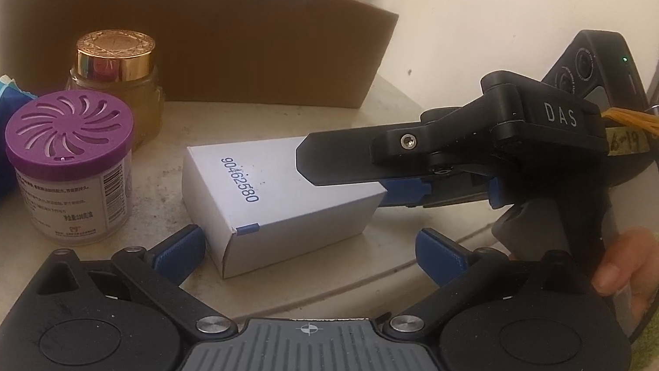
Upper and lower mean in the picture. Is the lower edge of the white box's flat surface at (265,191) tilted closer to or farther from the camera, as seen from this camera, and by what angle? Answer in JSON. {"direction": "closer", "degrees": 47}
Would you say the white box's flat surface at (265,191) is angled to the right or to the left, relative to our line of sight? Right.
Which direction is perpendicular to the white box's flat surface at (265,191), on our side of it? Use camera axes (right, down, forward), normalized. x=0.34, y=-0.72, z=-0.60
